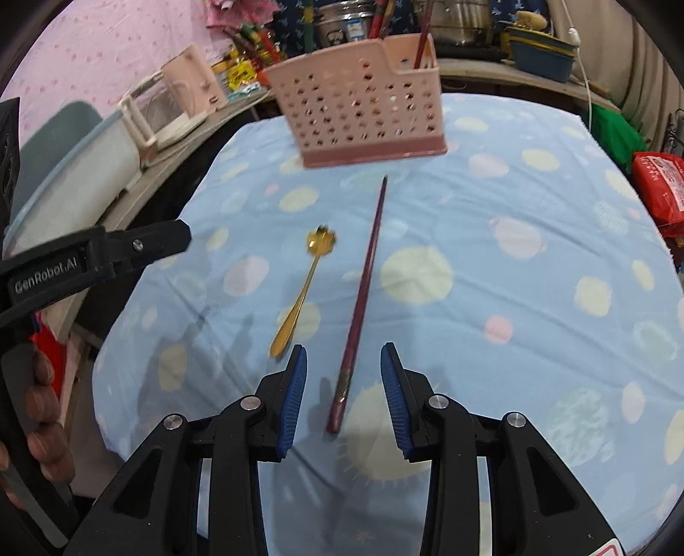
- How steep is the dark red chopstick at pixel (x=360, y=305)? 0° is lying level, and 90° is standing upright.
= 1 degree
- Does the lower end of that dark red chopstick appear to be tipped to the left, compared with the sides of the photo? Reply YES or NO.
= YES
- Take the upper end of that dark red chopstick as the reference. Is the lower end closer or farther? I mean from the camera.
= closer
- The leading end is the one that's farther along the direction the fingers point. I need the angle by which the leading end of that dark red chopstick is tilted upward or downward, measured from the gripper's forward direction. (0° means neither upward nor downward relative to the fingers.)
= 44 degrees up
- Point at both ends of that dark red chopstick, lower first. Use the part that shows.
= (x=332, y=433) and (x=385, y=175)
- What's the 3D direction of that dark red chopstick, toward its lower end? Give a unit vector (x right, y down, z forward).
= x=-0.21, y=0.81, z=-0.54
